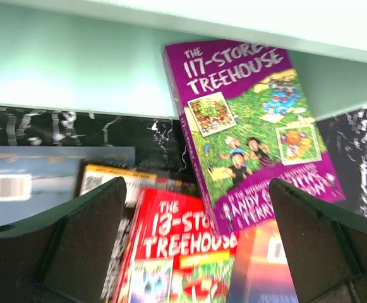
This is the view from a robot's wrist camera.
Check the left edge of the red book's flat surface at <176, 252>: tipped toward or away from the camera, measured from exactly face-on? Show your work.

Normal (right, down, forward): x=0.44, y=-0.03, z=-0.90
Result: toward the camera

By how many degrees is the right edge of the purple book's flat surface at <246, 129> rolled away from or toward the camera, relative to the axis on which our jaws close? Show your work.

Normal (right, down, forward): x=0.01, y=-0.21, z=-0.98
Line between the fingertips: x=1.00, y=0.01, z=-0.07
Result: 4 degrees away from the camera

